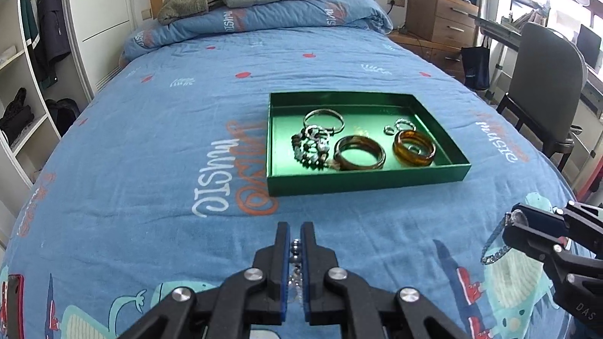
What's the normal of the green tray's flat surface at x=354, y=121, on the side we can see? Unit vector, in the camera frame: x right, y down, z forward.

(0.01, -0.71, -0.71)

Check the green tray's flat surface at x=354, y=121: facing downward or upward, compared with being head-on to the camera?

up

